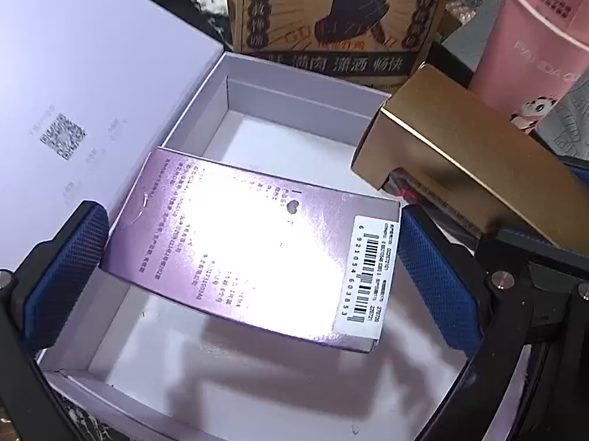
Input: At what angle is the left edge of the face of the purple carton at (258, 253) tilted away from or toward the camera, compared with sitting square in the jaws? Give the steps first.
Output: Normal (right, down, forward): (0.02, -0.33, -0.94)
Line between the fingertips: (0.99, -0.02, 0.14)
Result: 6 degrees away
